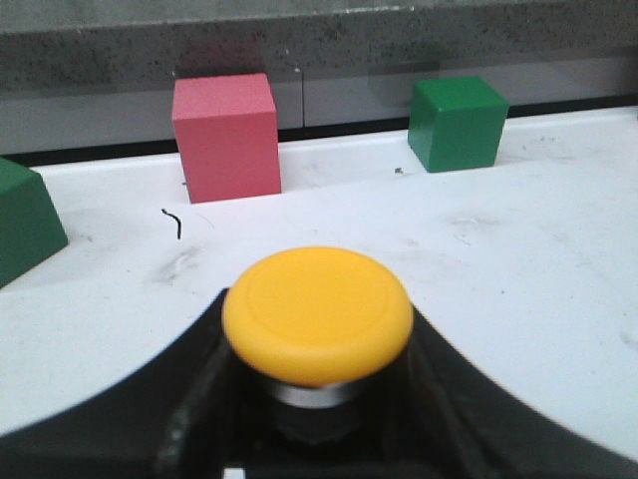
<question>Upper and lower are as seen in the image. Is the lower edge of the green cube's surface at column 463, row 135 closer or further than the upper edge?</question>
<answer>Further.</answer>
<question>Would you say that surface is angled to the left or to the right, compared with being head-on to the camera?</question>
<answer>To the right.</answer>
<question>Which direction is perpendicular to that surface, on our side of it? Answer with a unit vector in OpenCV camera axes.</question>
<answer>(0.14, 0.63, -0.77)</answer>
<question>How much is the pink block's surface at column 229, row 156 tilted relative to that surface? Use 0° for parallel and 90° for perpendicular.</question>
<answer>3 deg.</answer>
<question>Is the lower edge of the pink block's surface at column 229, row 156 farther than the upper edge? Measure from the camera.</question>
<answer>Yes.</answer>
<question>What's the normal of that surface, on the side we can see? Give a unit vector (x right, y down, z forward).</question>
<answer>(0.18, 0.64, -0.75)</answer>
